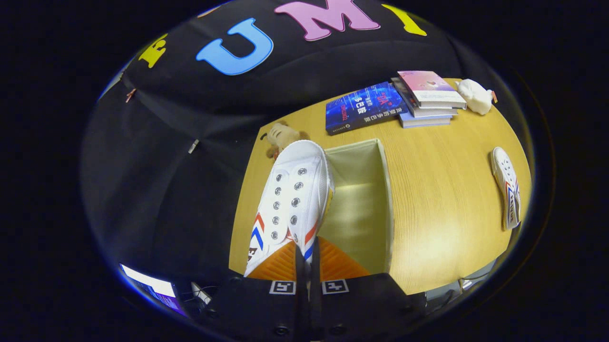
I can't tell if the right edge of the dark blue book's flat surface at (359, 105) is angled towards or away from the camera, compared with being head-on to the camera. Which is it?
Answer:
Towards.
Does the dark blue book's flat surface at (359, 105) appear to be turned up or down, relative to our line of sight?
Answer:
Up.
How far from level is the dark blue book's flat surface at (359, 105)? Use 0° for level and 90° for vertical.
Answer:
8 degrees.
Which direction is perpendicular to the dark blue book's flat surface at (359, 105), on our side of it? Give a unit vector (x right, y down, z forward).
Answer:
(-0.63, -0.43, -0.65)
